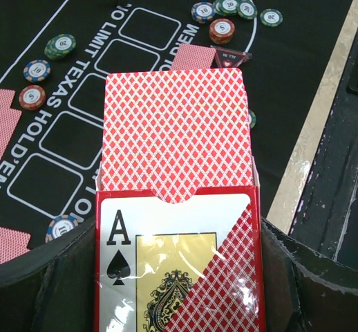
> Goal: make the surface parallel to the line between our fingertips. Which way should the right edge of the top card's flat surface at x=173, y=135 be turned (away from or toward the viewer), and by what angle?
turn it 1° away from the viewer
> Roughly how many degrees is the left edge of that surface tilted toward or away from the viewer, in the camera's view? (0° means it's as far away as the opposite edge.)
5° away
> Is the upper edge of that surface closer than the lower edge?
no
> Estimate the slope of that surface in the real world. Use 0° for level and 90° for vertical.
1°
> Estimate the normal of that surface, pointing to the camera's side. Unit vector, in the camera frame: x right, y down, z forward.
(-0.06, -0.34, -0.94)
